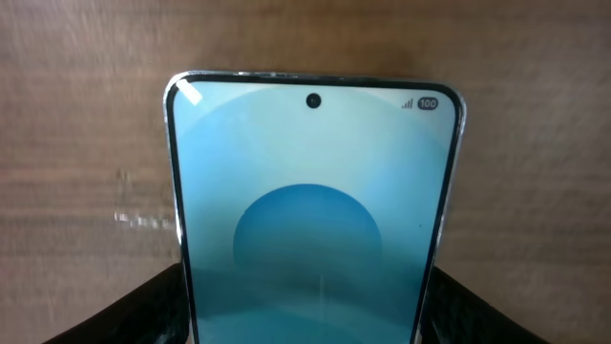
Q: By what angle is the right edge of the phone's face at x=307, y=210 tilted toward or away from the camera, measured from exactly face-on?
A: 0 degrees
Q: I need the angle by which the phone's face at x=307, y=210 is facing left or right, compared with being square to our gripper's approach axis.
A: 0 degrees
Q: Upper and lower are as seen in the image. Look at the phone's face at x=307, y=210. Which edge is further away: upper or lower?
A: The lower edge
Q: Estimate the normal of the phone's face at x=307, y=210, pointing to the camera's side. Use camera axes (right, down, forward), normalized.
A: [0.00, 0.33, -0.94]
